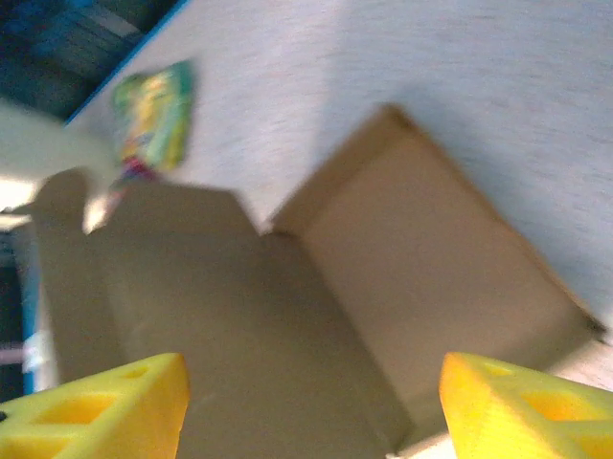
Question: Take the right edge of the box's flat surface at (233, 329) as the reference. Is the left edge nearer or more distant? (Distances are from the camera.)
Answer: Nearer.

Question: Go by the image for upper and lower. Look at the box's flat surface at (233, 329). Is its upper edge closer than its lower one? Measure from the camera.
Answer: No.

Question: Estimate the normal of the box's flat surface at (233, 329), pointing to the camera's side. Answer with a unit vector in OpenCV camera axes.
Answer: x=0.60, y=-0.64, z=-0.47

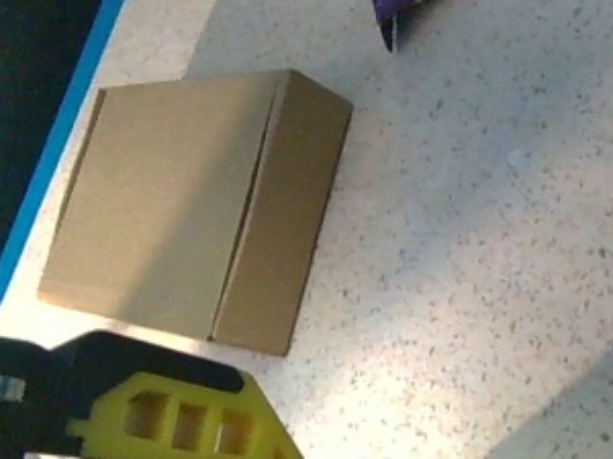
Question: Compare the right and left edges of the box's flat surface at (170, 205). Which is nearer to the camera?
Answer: Right.

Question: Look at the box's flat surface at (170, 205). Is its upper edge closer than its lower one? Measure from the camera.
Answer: No.

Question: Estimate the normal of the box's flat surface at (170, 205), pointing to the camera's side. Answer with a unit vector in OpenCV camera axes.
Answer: x=-0.79, y=-0.29, z=-0.55

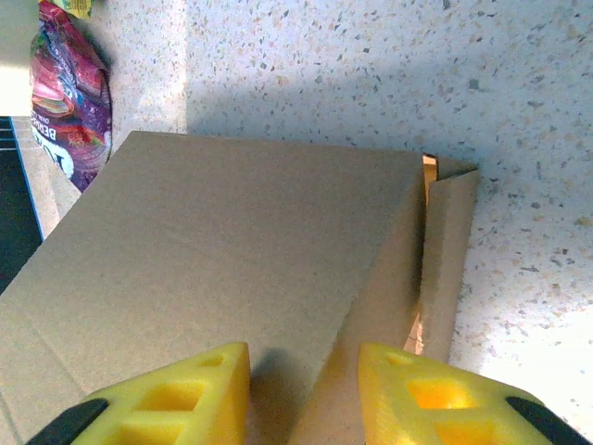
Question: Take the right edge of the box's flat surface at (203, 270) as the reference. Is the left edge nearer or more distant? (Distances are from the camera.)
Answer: More distant.

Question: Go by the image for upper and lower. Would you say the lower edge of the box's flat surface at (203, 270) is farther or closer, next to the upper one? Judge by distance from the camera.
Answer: Closer.

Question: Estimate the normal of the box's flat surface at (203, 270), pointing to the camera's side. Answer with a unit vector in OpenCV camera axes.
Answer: x=-0.48, y=-0.51, z=-0.72

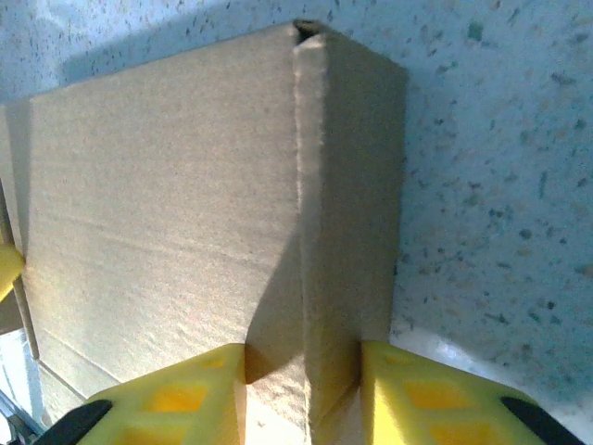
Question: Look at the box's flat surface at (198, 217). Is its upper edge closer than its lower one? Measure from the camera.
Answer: Yes.

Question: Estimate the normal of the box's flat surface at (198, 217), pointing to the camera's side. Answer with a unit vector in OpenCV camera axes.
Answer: x=-0.60, y=0.18, z=-0.78

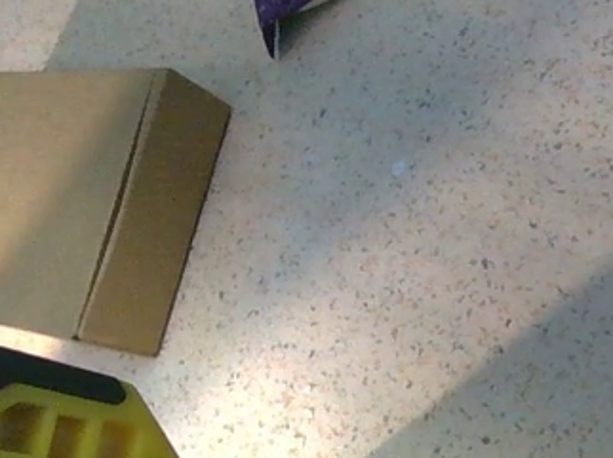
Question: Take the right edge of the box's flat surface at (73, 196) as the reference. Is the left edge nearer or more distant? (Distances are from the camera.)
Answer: More distant.

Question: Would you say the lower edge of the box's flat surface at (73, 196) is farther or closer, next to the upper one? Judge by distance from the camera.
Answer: Closer.

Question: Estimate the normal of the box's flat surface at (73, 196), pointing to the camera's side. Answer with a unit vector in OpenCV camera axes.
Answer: x=-0.69, y=-0.32, z=-0.65

